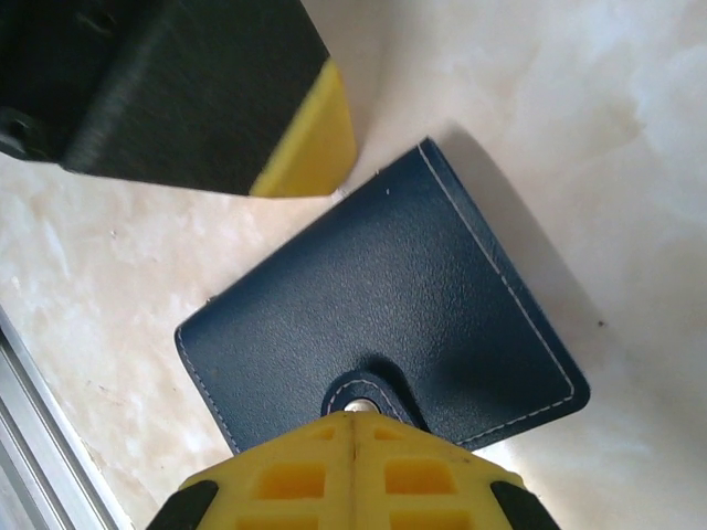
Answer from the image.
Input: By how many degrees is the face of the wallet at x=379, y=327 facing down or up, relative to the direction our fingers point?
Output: up by 21°
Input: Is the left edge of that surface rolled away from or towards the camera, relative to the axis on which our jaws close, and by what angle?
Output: away by 22°
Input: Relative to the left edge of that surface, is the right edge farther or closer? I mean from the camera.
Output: closer
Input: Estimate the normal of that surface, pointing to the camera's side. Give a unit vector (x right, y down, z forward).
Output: [-0.38, 0.07, -0.92]
